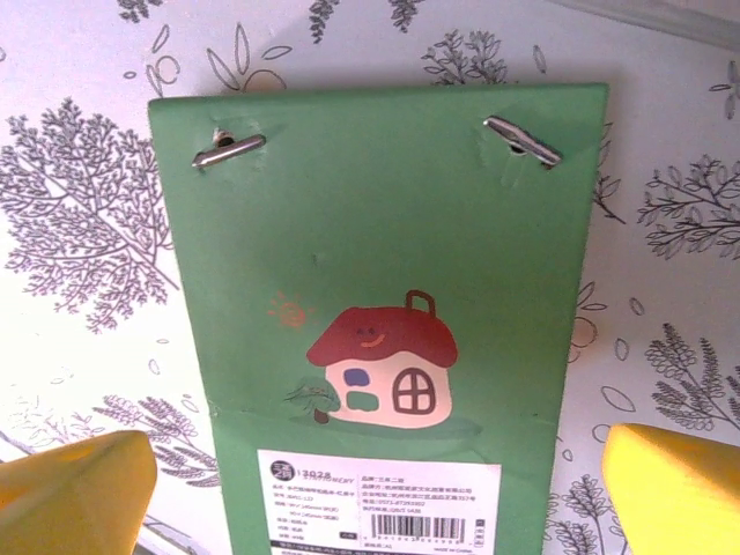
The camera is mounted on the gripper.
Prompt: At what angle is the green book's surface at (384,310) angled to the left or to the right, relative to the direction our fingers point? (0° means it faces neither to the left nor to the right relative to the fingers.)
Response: 6° left

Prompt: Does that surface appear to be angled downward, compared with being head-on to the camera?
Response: Yes

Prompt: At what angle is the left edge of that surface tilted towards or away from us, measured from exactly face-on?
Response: 4° away

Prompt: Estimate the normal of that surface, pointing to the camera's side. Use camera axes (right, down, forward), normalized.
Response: [-0.10, 0.34, -0.93]

